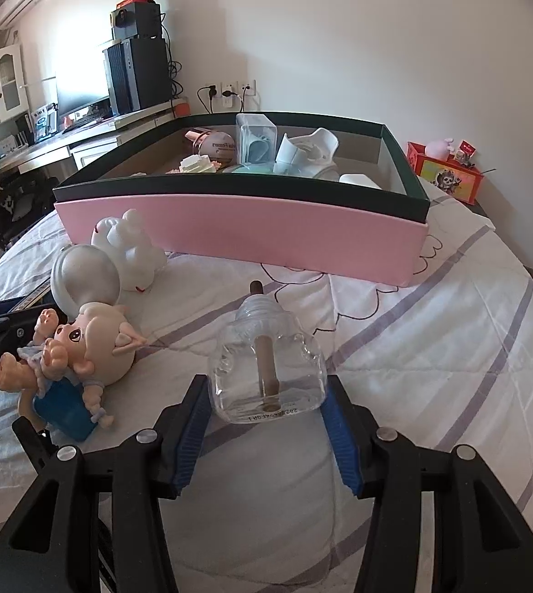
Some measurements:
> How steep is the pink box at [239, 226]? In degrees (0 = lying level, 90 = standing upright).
5°
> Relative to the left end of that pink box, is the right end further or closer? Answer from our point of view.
closer
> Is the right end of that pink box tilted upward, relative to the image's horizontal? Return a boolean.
false
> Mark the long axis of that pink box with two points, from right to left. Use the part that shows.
[421, 267] and [55, 210]
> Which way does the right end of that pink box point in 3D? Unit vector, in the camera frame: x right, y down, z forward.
[0.97, 0.21, -0.14]
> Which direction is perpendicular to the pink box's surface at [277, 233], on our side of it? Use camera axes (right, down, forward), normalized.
[-0.25, 0.68, -0.69]
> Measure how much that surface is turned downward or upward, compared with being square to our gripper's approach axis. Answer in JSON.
{"direction": "down", "degrees": 33}
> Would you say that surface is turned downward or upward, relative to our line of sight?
down
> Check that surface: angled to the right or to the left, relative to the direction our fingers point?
left
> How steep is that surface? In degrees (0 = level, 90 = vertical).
88°
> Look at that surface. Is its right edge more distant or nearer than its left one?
nearer
